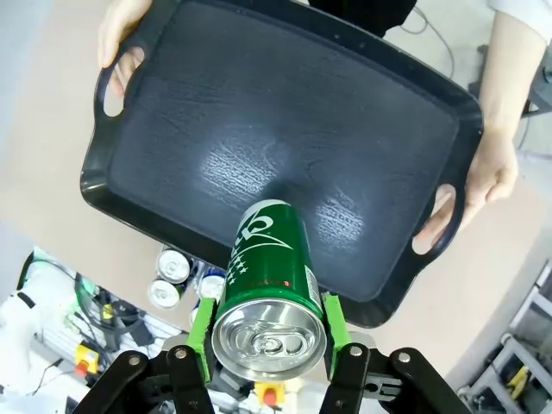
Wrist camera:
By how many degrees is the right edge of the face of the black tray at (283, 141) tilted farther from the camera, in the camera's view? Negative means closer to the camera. -2
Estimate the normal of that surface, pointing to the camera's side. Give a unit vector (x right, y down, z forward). x=-0.06, y=0.20, z=-0.98
